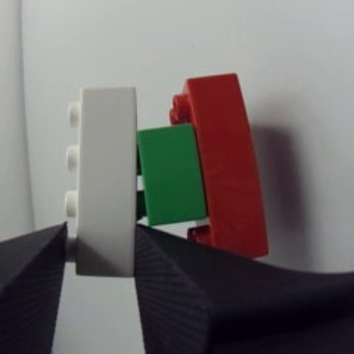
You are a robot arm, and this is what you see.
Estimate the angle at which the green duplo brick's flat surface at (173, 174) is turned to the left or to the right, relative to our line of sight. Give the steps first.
Normal (right, down, forward): [0.13, -0.10, -0.99]
Result: to the right by 7 deg
